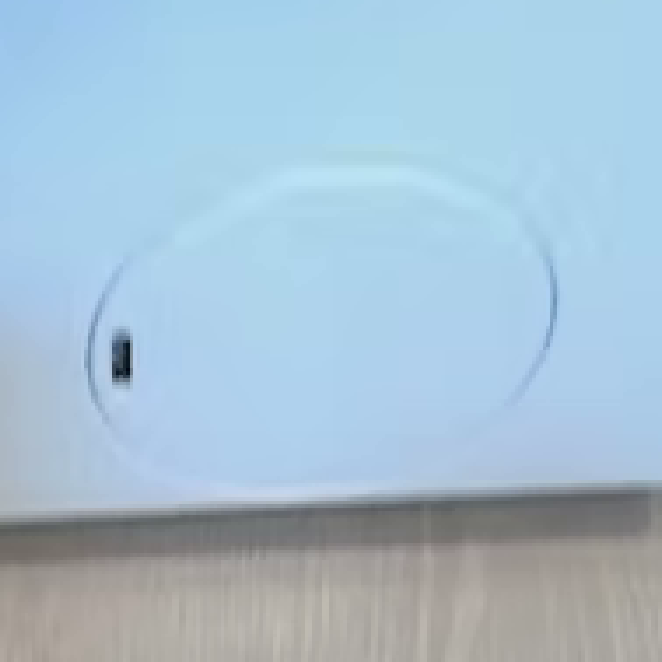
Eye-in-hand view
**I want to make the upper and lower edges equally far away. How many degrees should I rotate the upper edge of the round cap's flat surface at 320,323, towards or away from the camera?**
turn it 49 deg away from the camera

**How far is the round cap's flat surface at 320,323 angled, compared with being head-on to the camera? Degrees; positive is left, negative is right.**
-7

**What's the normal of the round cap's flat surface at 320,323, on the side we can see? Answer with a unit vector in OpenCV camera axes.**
x=0.08, y=0.76, z=-0.65

